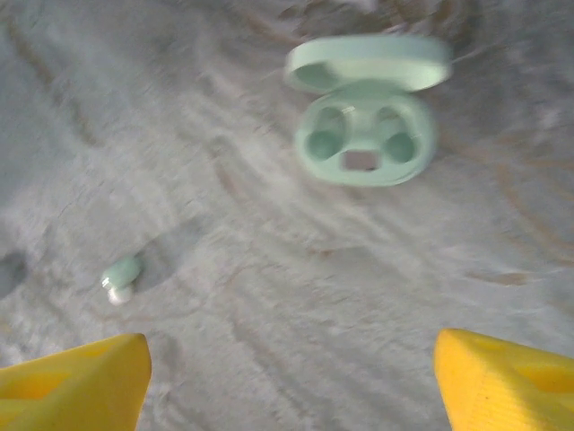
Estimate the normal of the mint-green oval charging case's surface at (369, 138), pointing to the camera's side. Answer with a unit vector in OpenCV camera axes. x=-0.25, y=-0.03, z=-0.97
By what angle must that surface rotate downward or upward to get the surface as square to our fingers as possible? turn it down by 28 deg
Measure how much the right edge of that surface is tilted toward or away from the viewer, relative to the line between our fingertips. toward by 14 deg
